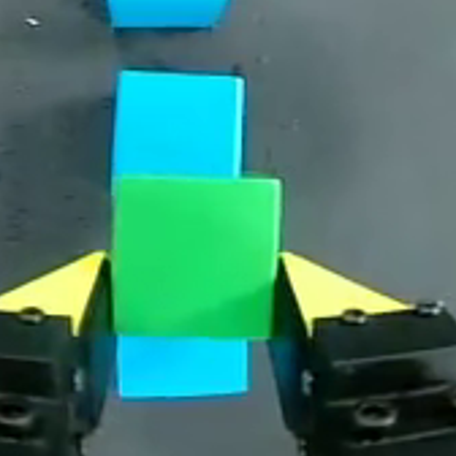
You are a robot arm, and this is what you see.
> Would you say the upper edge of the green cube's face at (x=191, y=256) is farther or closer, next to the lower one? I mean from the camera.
closer
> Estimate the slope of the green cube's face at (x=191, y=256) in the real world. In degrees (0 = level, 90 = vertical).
5°
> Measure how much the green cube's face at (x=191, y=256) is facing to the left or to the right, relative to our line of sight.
right by 2°
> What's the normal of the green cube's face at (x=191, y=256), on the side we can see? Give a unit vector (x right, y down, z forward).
x=0.09, y=0.13, z=-0.99
